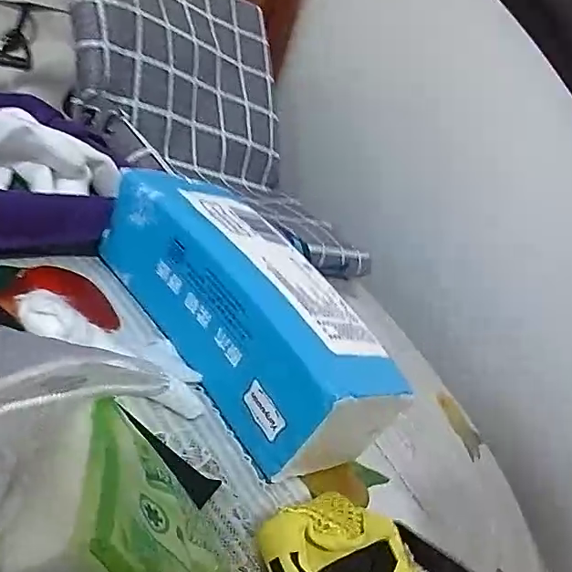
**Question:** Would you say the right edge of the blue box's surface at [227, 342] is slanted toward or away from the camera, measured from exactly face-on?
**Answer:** toward the camera

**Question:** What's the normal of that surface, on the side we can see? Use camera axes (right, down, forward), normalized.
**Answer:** x=-0.60, y=0.01, z=-0.80

